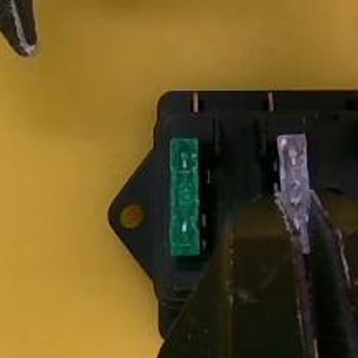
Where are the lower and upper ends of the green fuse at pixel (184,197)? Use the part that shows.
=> (185,256) and (184,139)
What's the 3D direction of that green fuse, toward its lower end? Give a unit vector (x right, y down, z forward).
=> (0.01, 0.98, -0.18)
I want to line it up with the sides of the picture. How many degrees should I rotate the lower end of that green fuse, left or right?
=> 0°
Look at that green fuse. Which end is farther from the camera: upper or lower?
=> the upper end
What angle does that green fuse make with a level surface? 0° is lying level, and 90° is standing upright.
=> 3°
